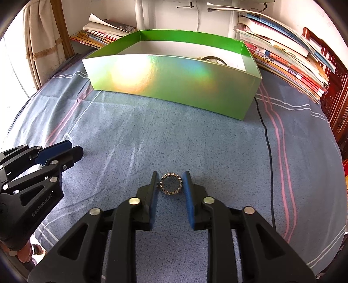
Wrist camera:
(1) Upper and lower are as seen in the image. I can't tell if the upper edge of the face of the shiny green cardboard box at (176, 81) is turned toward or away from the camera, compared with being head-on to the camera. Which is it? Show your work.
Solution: Normal (right, down, forward): [-0.33, 0.80, -0.50]
Result: Toward the camera.
